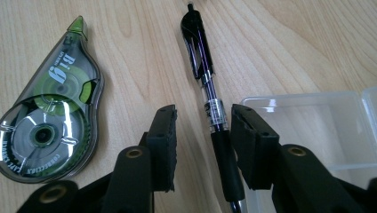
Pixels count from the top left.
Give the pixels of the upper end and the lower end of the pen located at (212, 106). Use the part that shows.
(186, 4) and (239, 211)

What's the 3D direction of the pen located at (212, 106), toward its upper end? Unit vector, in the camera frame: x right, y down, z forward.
x=-0.21, y=-0.94, z=0.26

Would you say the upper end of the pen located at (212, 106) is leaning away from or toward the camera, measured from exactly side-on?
away from the camera

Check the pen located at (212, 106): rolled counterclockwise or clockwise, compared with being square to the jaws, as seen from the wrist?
counterclockwise

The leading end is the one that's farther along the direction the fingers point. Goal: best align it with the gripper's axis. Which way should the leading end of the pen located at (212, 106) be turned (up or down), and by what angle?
turn it down by 57 degrees

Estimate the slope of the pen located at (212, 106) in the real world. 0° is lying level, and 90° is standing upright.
1 degree

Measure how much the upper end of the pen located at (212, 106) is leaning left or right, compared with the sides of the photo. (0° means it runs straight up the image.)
left by 14 degrees

